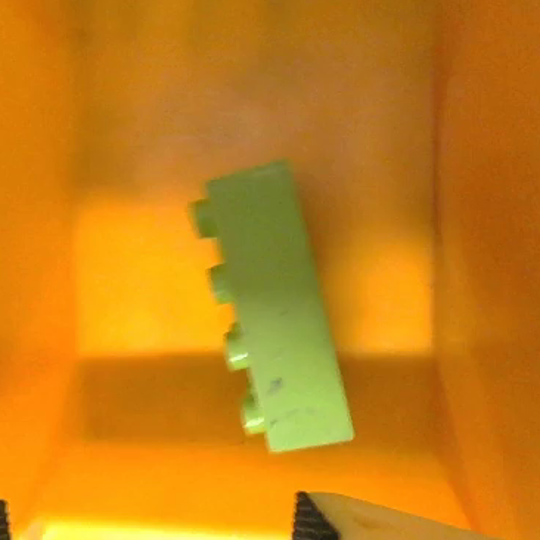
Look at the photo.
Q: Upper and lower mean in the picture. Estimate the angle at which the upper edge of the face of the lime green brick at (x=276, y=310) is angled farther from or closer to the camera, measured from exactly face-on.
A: 6 degrees closer
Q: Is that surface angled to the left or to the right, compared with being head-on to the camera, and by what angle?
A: 4 degrees left
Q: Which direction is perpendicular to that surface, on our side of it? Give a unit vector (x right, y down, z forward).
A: (-0.07, 0.04, -1.00)
